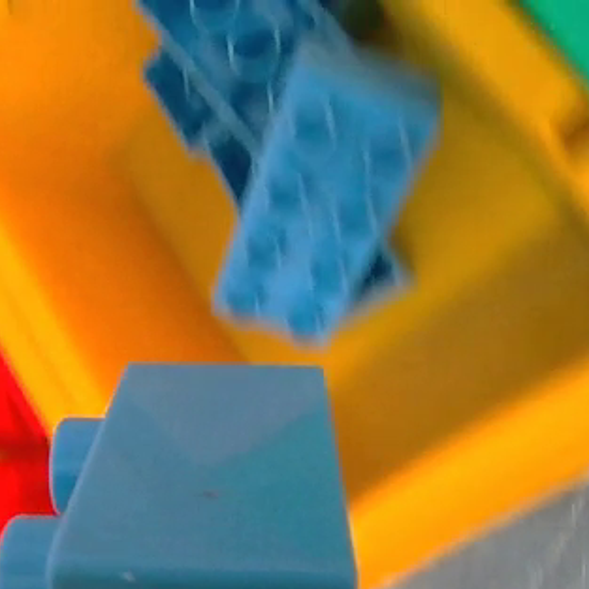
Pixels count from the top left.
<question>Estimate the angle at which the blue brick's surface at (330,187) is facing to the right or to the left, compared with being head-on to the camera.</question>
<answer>to the left by 11°</answer>
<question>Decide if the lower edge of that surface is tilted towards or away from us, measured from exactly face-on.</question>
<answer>away from us</answer>
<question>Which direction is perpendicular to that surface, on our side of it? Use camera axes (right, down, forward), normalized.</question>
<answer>[-0.22, 0.52, -0.82]</answer>
